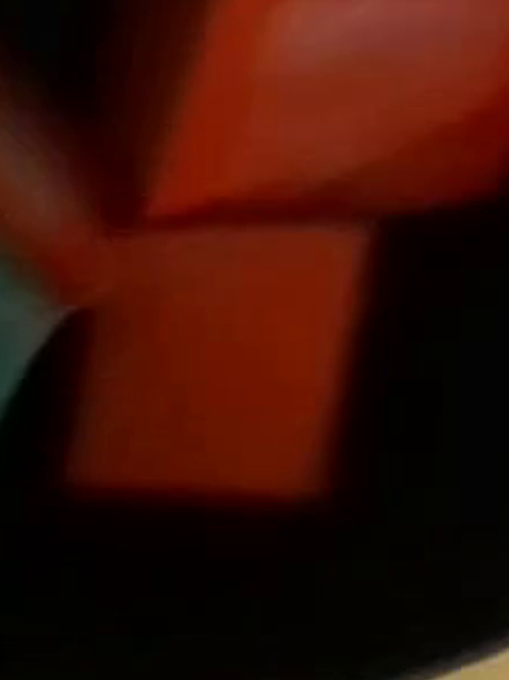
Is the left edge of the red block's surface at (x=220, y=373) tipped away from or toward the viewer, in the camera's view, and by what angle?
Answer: 2° away
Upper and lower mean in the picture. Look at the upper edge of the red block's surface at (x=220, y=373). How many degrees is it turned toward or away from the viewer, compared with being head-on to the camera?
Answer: 4° away
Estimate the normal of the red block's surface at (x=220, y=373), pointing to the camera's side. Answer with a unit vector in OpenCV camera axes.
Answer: x=-0.01, y=-0.08, z=-1.00
